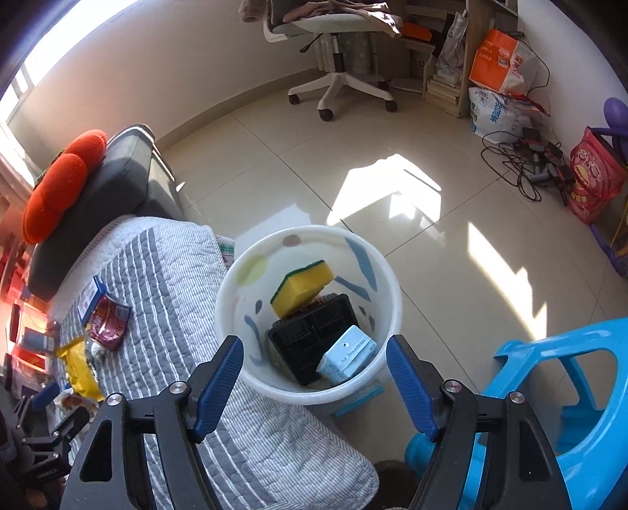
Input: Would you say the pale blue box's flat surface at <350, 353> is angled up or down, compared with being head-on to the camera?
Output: up
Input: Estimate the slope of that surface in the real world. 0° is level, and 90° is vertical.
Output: 4 deg
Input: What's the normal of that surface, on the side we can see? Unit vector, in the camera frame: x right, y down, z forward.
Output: [-0.09, -0.53, -0.85]
